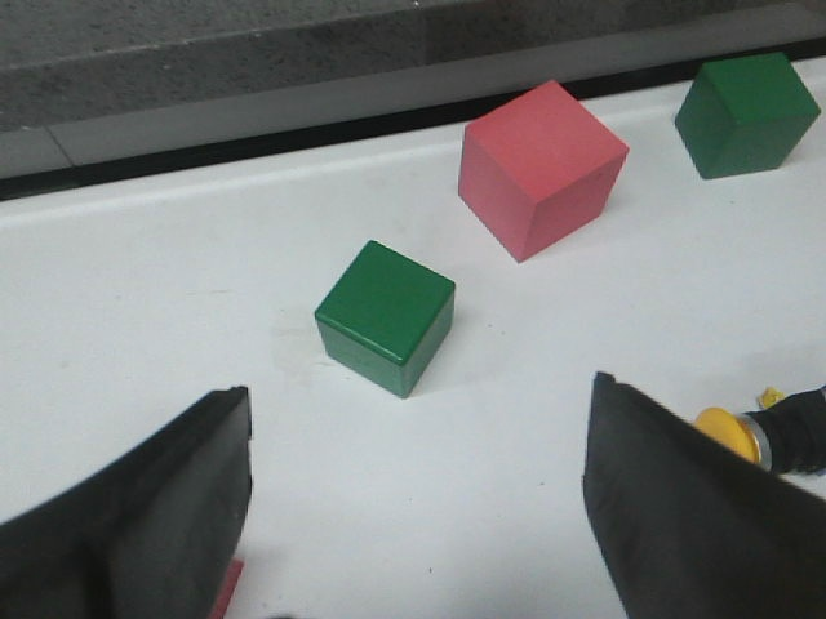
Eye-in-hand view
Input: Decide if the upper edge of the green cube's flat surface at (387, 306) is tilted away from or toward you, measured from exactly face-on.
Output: away from me
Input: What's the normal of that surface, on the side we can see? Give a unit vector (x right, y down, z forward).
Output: x=-0.02, y=-0.45, z=-0.89
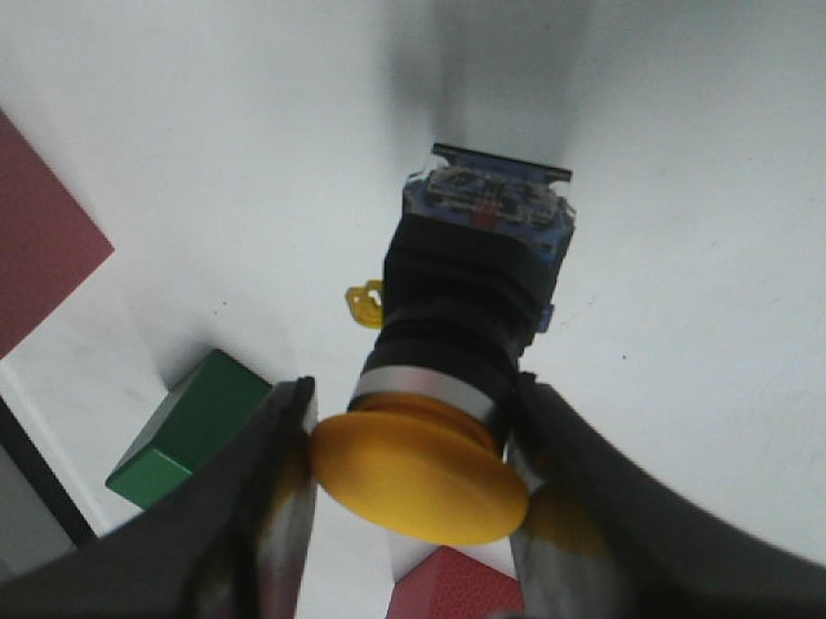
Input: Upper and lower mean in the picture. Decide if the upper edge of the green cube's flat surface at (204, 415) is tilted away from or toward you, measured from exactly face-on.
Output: away from me
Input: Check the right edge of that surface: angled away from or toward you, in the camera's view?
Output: away from me
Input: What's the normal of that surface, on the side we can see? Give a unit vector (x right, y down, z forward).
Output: x=0.61, y=-0.50, z=-0.62
